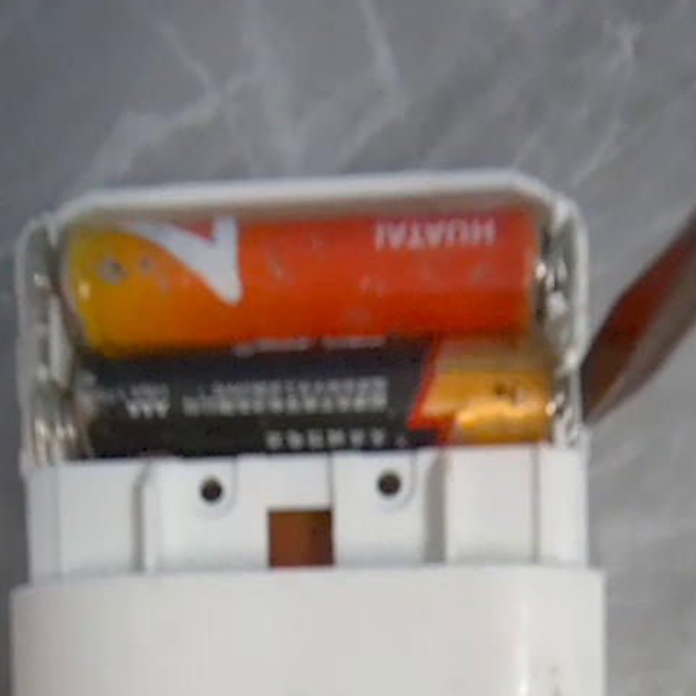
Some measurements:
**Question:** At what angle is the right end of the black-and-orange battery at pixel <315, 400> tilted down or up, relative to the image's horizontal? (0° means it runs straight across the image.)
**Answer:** Up by 3°

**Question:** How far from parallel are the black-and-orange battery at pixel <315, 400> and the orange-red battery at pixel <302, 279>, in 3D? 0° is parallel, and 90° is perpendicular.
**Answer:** 1°

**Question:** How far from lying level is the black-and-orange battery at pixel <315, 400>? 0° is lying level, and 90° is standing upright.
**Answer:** 1°

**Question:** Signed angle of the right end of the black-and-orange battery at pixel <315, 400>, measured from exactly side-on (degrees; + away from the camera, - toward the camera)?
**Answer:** -5

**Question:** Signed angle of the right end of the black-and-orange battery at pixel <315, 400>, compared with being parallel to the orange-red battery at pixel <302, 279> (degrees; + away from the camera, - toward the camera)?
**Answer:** -1

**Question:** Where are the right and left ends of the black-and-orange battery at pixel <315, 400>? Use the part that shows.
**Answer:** <556, 387> and <75, 413>

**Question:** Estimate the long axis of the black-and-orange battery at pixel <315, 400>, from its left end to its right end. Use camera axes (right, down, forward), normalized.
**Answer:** (1.00, -0.05, -0.04)

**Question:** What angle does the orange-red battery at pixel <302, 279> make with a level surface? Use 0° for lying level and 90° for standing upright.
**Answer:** 3°

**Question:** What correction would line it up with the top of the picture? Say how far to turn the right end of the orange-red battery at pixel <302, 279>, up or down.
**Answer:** Turn it down by 2°

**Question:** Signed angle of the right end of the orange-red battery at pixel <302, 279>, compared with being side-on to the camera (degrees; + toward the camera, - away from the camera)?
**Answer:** 4

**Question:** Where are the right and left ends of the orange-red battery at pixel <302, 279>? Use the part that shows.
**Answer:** <538, 271> and <64, 288>

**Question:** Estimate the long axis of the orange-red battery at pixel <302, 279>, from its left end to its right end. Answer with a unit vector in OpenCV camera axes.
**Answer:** (1.00, -0.02, -0.03)

